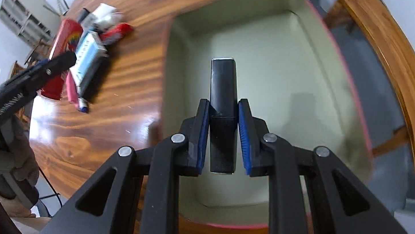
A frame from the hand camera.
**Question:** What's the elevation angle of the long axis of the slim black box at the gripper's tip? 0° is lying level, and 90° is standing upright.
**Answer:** 7°

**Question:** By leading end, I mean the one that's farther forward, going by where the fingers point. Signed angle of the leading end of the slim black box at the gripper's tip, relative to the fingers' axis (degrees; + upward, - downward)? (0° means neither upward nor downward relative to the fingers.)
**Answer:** 52

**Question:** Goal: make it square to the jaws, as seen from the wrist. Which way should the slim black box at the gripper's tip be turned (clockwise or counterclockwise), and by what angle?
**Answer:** 0°

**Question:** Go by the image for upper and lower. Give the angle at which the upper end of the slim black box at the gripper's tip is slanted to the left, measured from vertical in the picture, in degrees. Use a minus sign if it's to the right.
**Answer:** 0

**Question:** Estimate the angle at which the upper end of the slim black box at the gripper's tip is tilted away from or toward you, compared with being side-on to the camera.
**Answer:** away by 5°

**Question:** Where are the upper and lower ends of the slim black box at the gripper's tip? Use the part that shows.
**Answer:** (223,58) and (223,174)

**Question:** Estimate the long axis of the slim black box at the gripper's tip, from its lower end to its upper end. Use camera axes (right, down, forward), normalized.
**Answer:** (0.02, -1.00, 0.08)

